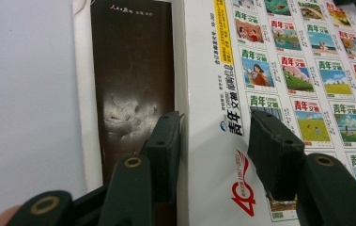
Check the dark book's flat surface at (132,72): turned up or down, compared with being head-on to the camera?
Up
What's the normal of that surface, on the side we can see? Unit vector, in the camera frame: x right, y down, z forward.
x=0.27, y=-0.41, z=-0.87
